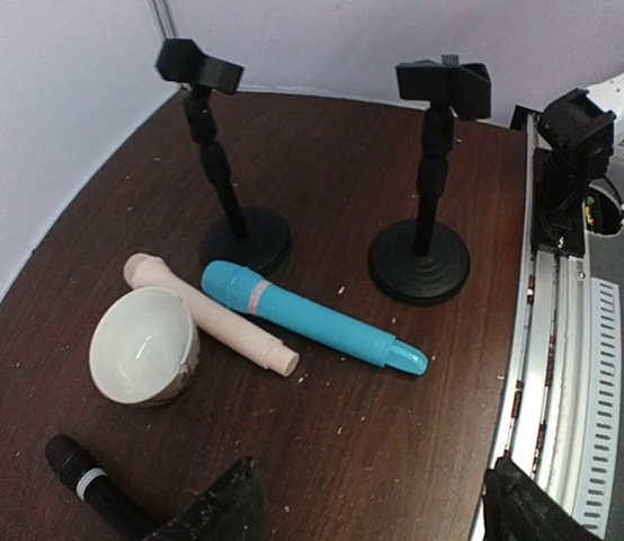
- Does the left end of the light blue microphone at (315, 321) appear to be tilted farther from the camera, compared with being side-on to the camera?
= Yes
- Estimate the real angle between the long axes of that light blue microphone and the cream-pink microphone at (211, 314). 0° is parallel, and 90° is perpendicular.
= 9 deg
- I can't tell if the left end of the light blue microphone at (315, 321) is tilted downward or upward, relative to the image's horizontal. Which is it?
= Up
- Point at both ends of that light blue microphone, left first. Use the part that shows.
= (204, 272) and (427, 367)
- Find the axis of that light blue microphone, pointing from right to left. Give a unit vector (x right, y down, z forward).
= (-0.89, -0.35, 0.29)
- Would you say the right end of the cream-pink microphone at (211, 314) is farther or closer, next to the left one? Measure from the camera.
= Closer
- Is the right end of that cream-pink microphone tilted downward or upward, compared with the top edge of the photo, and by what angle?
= 36 deg down
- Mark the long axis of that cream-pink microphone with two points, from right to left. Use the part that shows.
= (293, 371) and (132, 253)
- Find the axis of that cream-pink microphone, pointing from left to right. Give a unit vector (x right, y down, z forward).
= (0.81, 0.46, -0.36)
